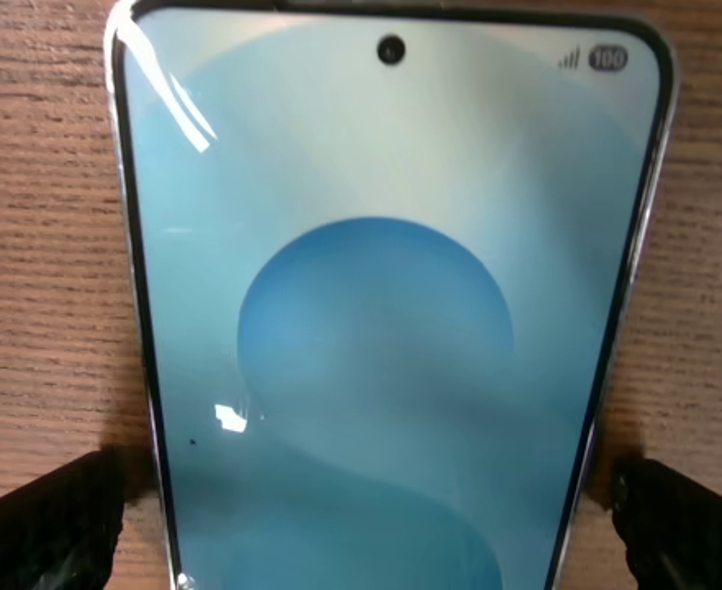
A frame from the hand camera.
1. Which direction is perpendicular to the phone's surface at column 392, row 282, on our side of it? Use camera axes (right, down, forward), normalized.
x=-0.02, y=0.34, z=-0.94
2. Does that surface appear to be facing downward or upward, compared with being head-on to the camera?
Downward
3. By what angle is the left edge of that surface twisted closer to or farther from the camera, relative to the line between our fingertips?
1 degree closer to the camera
